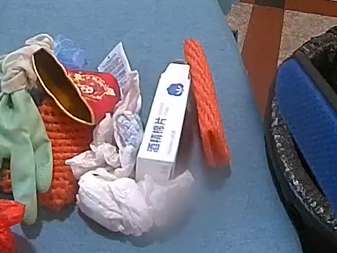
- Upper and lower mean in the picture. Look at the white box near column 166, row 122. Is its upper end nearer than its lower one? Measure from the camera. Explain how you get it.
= Ends: upper column 179, row 62; lower column 151, row 182
Axis, lower to upper (right, down, forward): (0.16, -0.76, 0.63)
Result: No.
